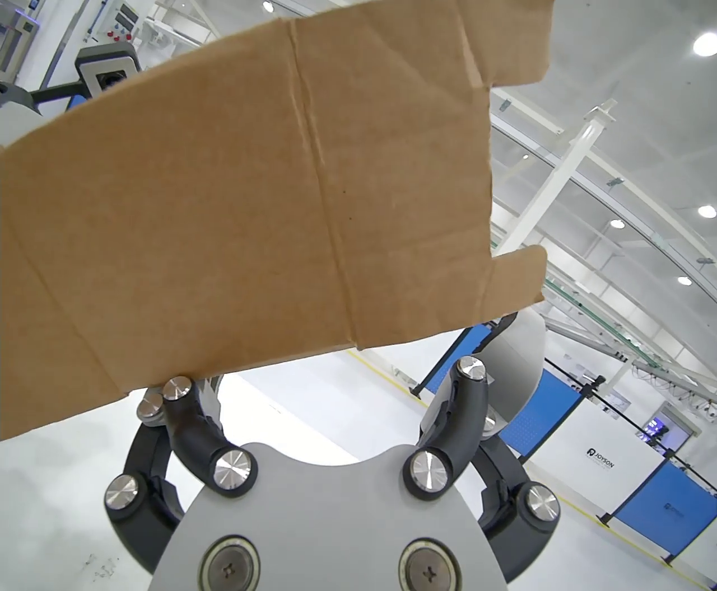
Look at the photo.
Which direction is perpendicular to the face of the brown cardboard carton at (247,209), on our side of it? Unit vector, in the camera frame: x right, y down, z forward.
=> x=0.07, y=0.40, z=-0.91
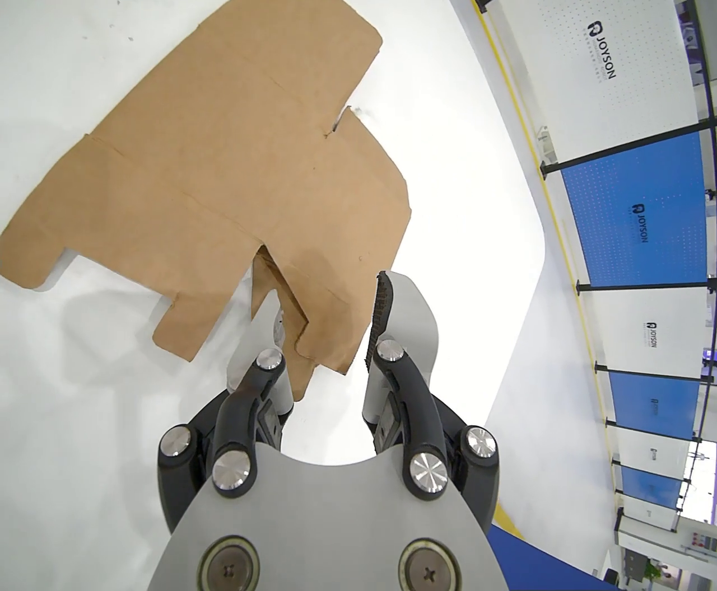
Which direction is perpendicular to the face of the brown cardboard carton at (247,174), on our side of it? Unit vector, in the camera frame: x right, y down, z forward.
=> x=0.60, y=-0.01, z=-0.80
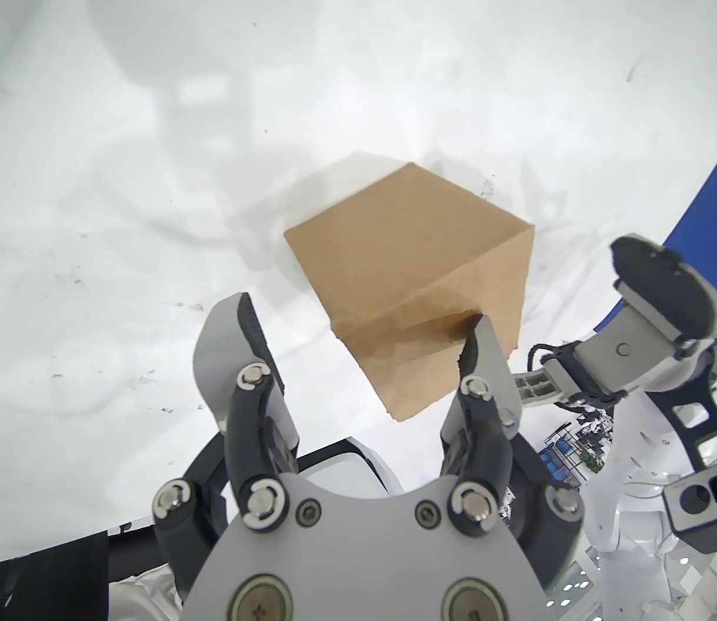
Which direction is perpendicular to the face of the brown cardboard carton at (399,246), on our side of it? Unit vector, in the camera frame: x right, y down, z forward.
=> x=-0.29, y=-0.56, z=-0.77
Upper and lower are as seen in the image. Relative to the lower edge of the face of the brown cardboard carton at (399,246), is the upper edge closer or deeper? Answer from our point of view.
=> deeper
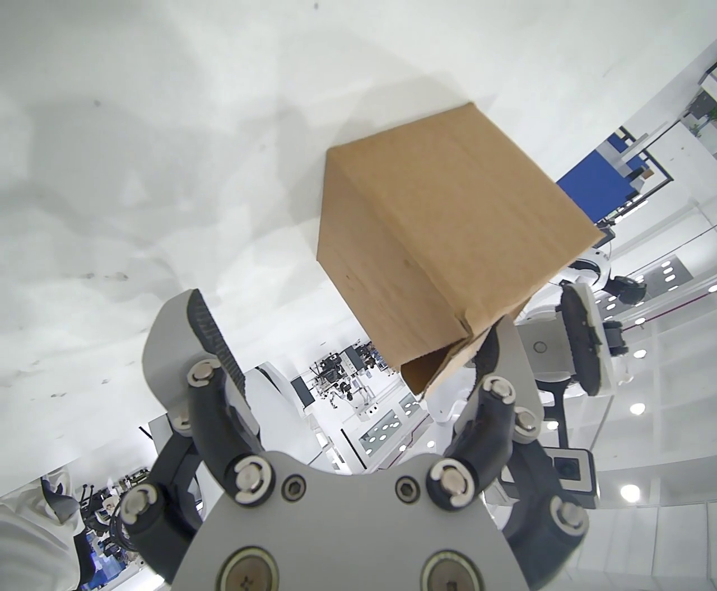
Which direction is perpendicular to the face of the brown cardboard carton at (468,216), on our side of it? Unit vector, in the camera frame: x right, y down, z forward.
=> x=0.14, y=-0.38, z=-0.91
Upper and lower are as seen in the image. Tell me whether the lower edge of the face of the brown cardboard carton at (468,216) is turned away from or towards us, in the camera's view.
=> towards us
